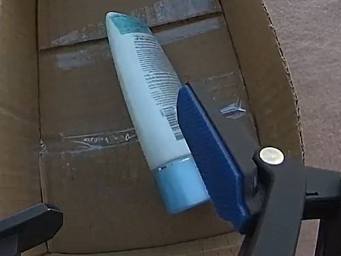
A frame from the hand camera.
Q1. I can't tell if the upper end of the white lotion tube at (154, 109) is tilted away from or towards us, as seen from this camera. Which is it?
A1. Away.

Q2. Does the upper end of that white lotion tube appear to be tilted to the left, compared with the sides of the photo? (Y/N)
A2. Y

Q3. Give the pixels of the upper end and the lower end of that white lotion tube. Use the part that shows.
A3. (122, 8) and (182, 211)

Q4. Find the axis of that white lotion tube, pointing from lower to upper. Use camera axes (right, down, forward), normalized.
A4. x=-0.29, y=-0.91, z=0.28

